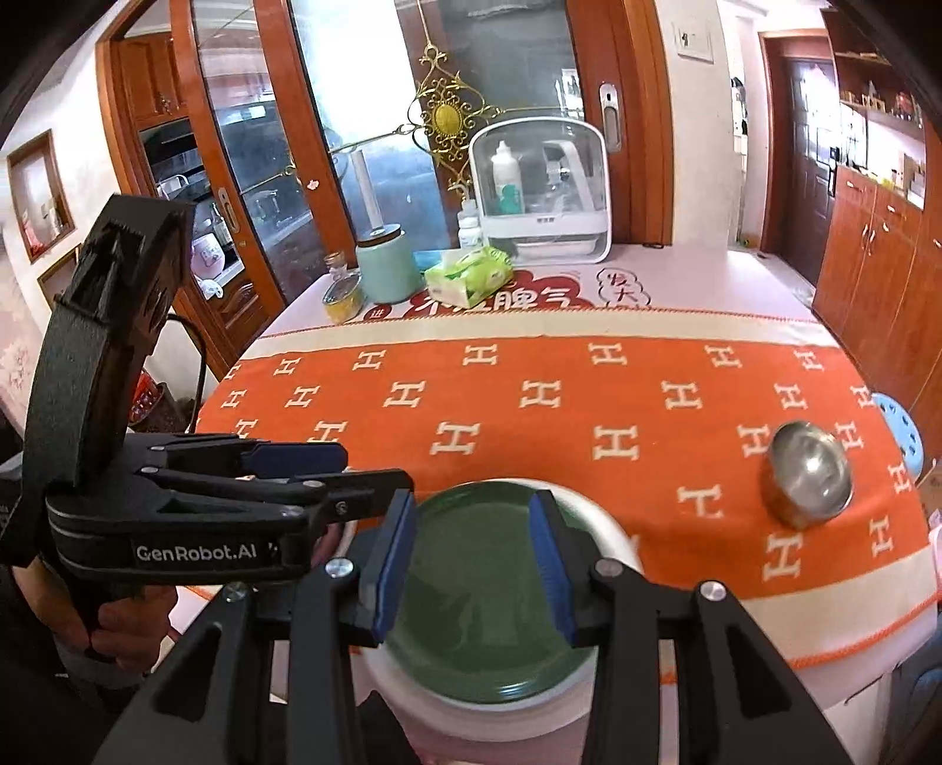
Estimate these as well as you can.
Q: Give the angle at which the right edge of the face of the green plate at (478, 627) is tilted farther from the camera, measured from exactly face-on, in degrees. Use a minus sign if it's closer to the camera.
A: -1
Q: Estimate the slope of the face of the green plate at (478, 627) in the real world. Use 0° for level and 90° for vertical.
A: 8 deg
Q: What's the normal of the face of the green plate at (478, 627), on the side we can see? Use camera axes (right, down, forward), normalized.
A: [-0.04, -0.73, -0.69]
